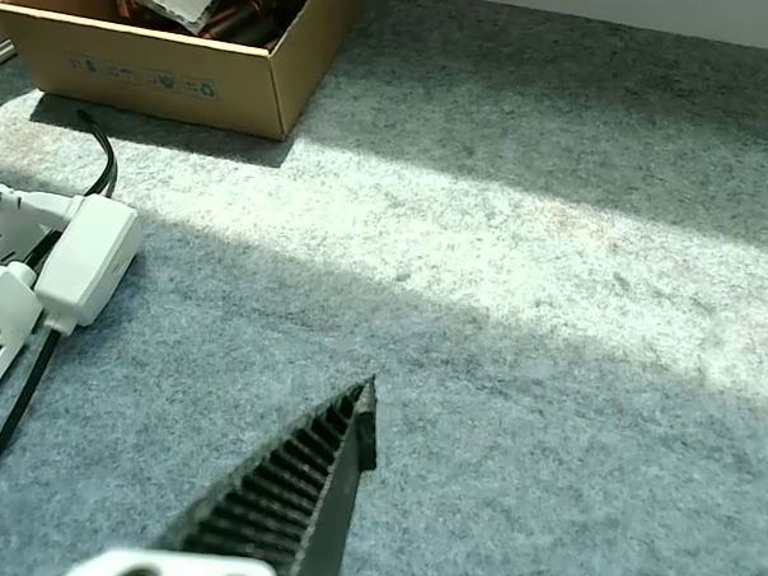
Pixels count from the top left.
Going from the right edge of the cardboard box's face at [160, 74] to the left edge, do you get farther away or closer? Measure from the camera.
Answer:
farther away
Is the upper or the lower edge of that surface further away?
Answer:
lower
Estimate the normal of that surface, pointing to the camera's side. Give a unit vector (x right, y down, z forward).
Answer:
(-0.27, 0.76, -0.59)
